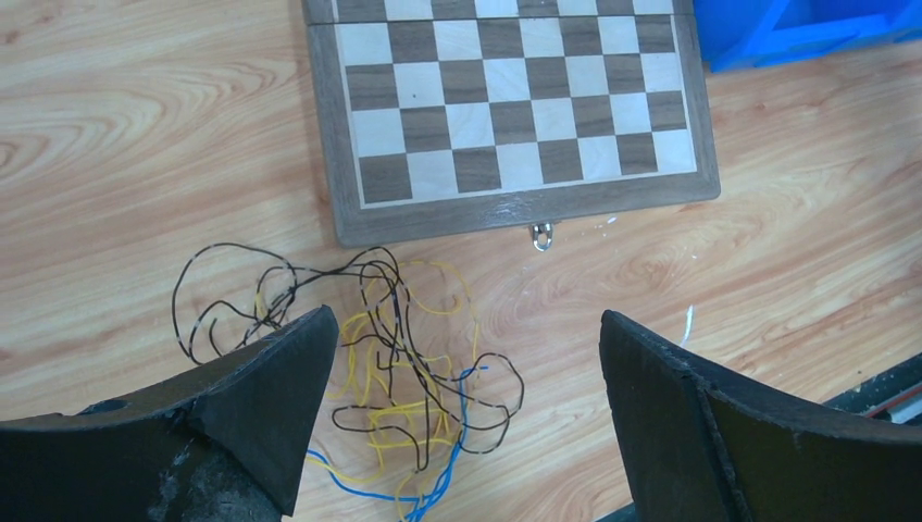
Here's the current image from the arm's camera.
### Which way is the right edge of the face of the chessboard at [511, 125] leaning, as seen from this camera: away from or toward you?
away from me

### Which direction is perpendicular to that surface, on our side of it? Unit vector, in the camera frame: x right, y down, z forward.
(0.21, -0.04, -0.98)

